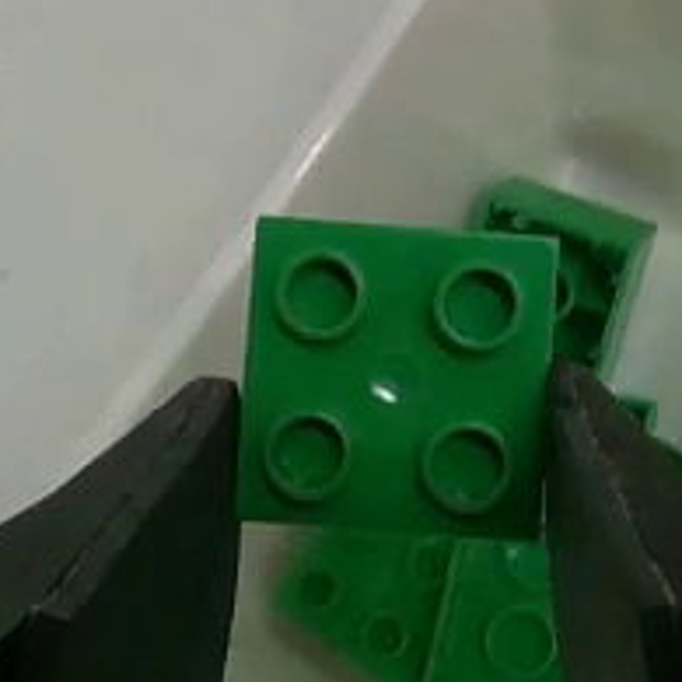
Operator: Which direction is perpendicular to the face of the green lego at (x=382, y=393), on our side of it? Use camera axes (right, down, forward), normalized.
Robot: x=-0.09, y=-0.03, z=-1.00
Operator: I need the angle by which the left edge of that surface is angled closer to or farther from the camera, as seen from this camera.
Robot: 3° farther from the camera
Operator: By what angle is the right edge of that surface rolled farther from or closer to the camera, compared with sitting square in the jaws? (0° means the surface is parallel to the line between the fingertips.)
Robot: 0°
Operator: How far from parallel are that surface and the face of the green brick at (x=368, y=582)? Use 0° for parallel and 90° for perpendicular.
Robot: 18°
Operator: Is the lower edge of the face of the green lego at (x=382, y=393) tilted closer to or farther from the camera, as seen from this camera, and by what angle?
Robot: 0°
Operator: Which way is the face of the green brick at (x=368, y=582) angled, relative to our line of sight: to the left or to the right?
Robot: to the left
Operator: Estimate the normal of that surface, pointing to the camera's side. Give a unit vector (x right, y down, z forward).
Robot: x=-0.28, y=-0.28, z=-0.92
